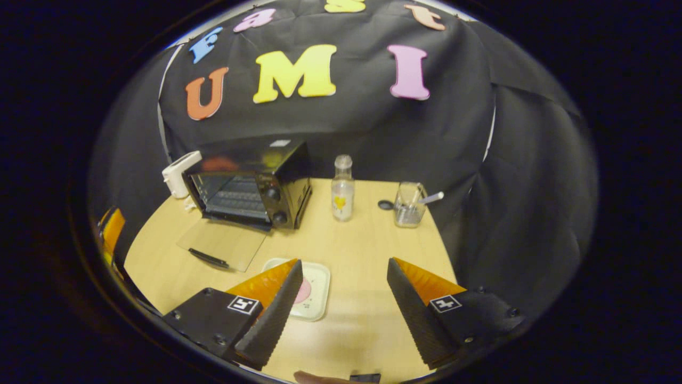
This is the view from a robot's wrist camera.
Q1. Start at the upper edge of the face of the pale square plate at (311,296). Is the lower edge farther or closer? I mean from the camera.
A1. Closer

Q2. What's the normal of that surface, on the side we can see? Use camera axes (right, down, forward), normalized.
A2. [-0.01, -0.82, -0.57]

